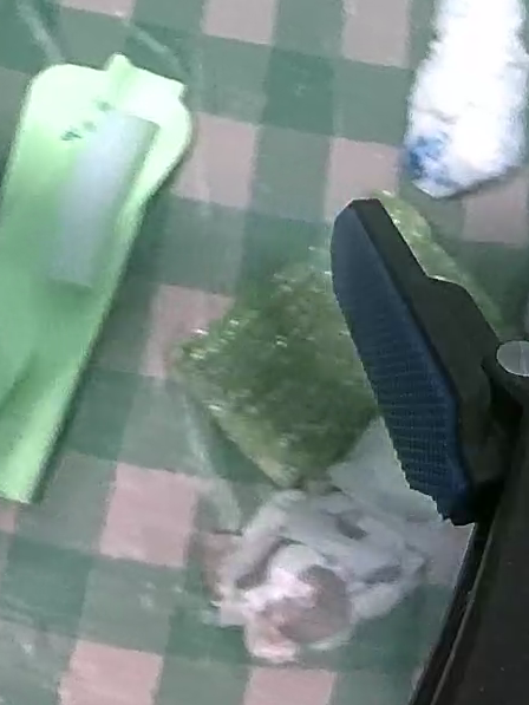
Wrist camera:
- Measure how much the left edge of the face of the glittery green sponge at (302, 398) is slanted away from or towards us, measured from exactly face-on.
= 7 deg towards
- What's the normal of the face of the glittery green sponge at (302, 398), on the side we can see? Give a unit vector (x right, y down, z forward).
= [0.08, -0.01, -1.00]
